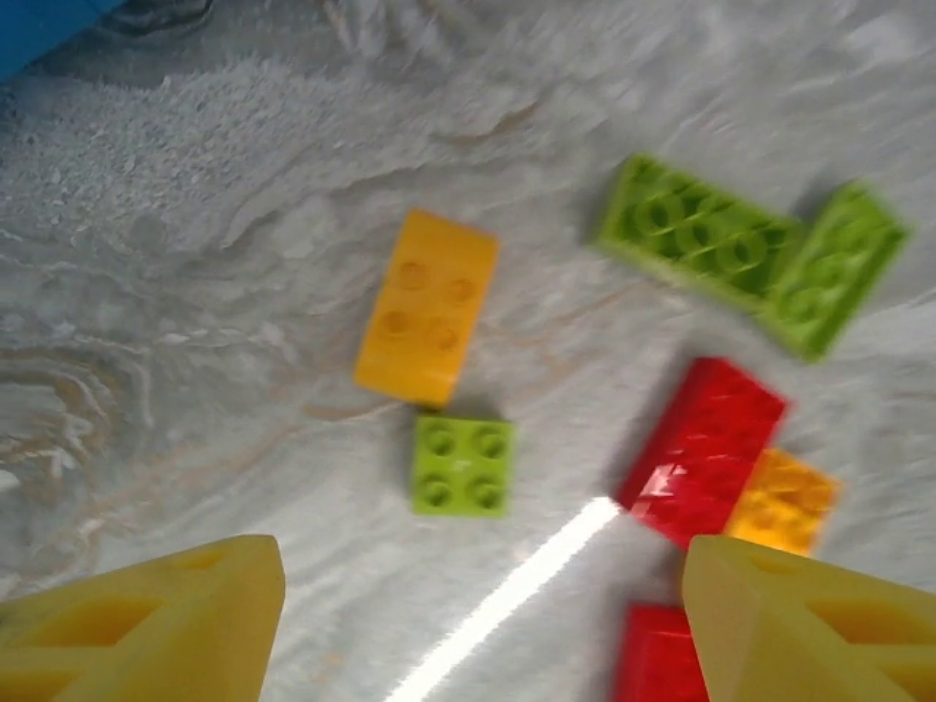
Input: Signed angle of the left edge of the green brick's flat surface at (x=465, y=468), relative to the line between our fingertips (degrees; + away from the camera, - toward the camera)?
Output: -7
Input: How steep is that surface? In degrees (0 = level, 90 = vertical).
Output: 2°.
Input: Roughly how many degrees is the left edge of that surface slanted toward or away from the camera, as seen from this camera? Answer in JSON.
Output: {"direction": "toward", "degrees": 5}
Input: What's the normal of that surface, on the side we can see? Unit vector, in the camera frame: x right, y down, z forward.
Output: [0.09, 0.00, -1.00]
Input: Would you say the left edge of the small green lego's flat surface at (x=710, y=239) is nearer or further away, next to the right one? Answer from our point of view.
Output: Nearer.
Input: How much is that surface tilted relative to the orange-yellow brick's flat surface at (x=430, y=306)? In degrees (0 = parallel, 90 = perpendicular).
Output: 7°.
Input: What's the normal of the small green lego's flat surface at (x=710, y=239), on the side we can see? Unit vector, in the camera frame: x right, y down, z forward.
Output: [0.07, 0.07, -0.99]
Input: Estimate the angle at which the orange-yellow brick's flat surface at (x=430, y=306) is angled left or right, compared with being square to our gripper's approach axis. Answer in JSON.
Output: {"direction": "right", "degrees": 9}
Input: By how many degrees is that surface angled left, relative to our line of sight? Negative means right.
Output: -3
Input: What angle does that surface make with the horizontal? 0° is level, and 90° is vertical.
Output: 3°.
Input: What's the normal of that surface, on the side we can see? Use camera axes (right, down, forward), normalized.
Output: [0.12, -0.04, -0.99]
